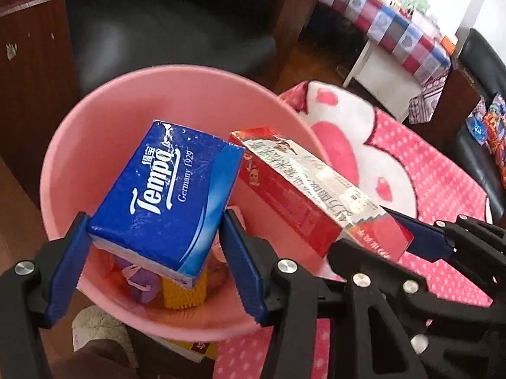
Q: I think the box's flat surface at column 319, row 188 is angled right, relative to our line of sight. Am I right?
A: Yep
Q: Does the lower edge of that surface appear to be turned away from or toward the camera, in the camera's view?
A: Toward the camera
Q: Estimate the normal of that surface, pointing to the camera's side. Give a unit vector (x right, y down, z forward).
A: x=0.21, y=-0.77, z=-0.60
